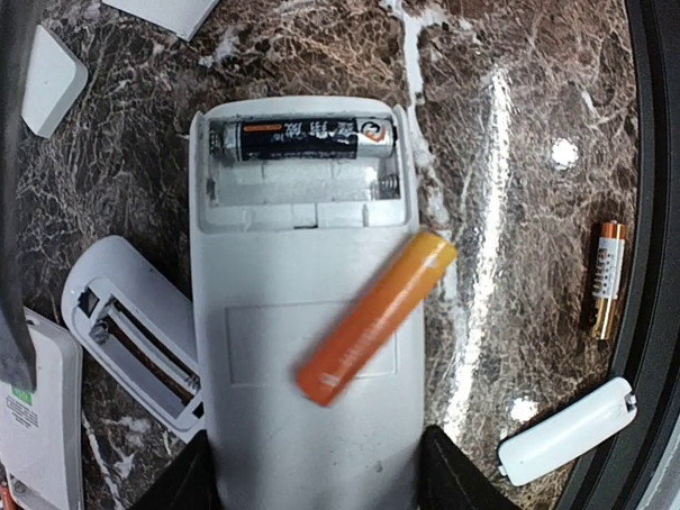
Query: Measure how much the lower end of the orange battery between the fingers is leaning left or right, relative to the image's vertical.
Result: 39 deg left.
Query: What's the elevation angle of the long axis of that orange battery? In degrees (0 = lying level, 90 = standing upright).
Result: 7 deg.
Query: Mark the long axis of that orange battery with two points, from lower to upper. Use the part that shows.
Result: 307,396 and 439,235
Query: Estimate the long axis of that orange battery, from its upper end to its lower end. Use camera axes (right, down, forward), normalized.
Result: (-0.63, 0.78, -0.03)
